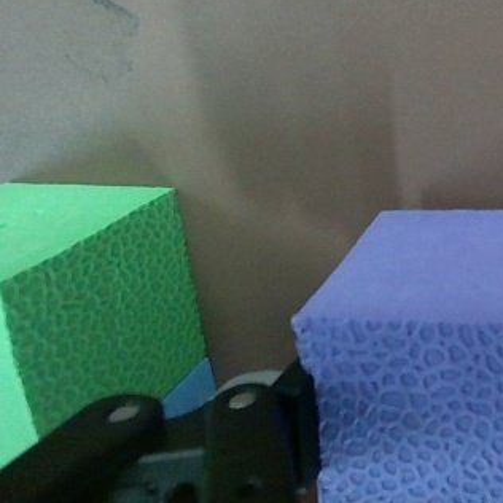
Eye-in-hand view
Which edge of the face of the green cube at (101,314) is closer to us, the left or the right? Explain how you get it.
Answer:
Normal (right, down, forward): (0.85, 0.07, -0.52)
Result: left
